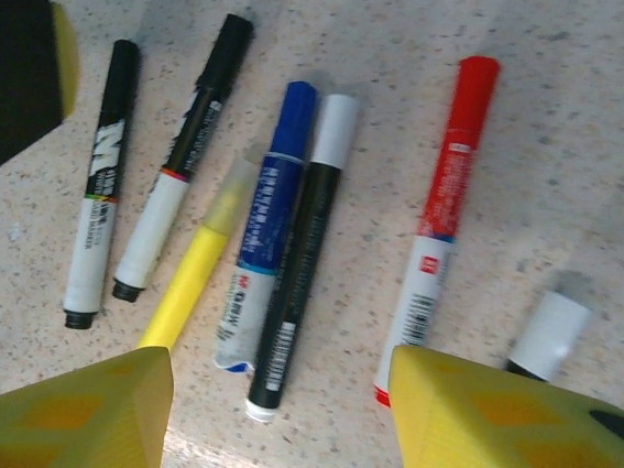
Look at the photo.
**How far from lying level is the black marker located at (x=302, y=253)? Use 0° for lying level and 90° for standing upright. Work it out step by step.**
Ends: upper (x=345, y=95); lower (x=257, y=420)
Axis, lower to upper (right, down, forward): [0.26, -0.96, -0.01]
Up: [-0.16, -0.03, -0.99]
Result: 1°.

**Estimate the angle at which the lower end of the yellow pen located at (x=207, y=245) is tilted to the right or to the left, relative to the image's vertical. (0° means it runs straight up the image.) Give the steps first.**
Ends: lower (x=152, y=354); upper (x=257, y=144)
Result: 27° left.

